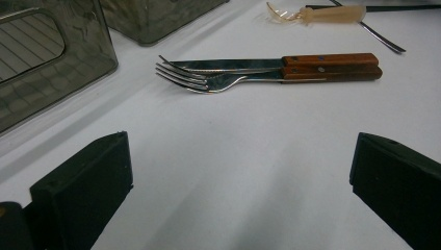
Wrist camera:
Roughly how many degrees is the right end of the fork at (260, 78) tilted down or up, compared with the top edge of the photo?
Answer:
up by 4 degrees
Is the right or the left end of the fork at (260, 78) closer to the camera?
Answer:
the left end
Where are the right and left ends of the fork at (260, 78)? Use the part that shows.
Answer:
(381, 69) and (157, 85)
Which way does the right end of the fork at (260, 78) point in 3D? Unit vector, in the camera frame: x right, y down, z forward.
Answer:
[0.98, -0.10, 0.14]
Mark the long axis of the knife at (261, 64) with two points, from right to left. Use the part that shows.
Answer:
(378, 57) and (162, 70)
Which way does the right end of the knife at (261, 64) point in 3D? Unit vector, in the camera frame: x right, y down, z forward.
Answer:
[0.99, -0.09, 0.12]
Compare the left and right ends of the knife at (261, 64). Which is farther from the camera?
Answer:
the right end
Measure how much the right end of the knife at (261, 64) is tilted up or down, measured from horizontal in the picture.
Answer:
up by 3 degrees
